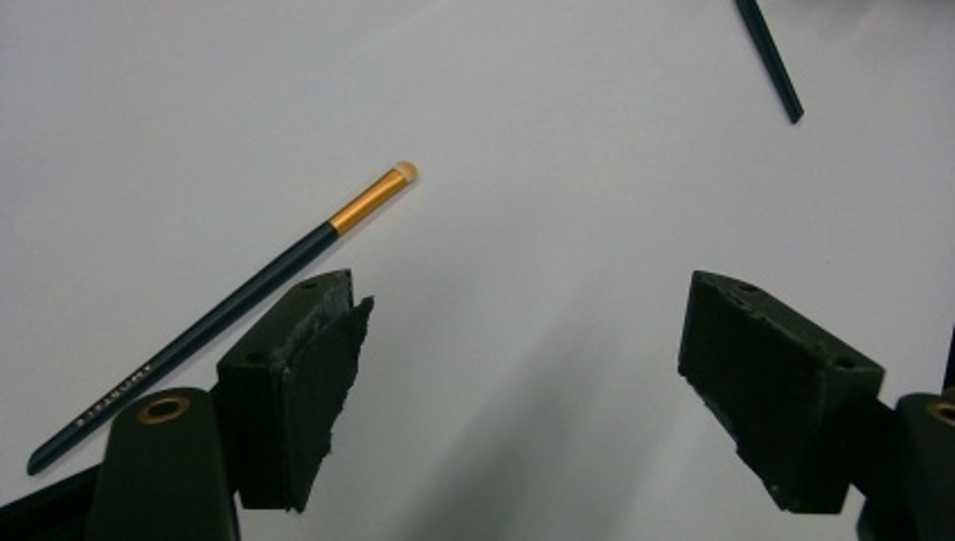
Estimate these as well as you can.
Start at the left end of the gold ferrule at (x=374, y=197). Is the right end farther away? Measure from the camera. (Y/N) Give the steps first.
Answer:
Ends: right (x=413, y=166); left (x=335, y=228)
Axis, left to right (right, down, forward): [0.63, -0.63, 0.45]
Result: Y
